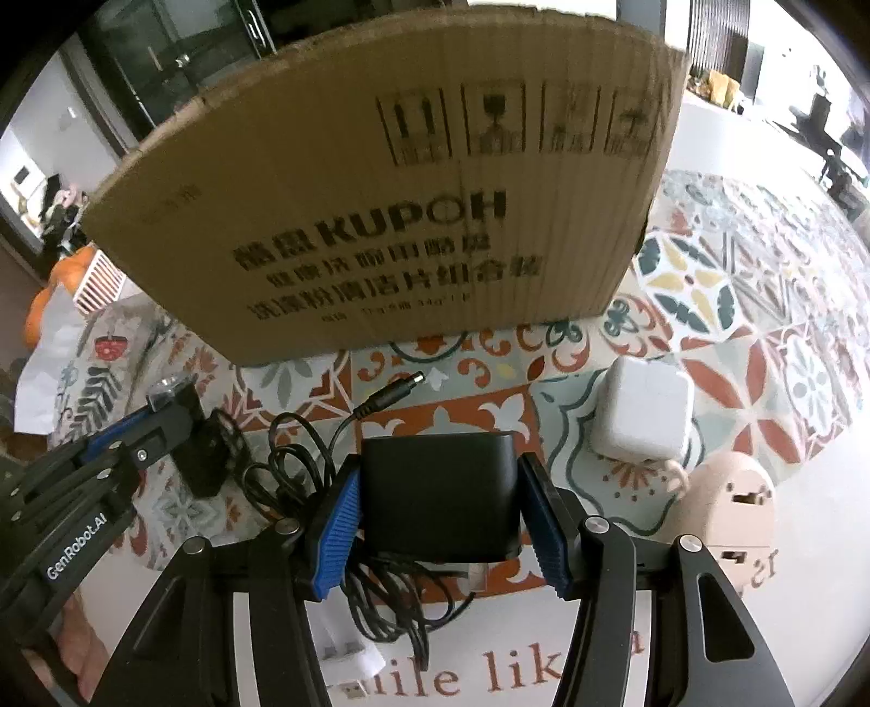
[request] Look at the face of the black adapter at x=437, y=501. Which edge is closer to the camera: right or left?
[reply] right
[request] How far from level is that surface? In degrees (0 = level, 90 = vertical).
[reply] 9°
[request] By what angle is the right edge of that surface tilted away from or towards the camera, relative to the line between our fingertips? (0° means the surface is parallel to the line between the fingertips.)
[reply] towards by 8°
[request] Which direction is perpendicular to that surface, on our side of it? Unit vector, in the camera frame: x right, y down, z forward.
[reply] (-0.15, -0.31, -0.94)
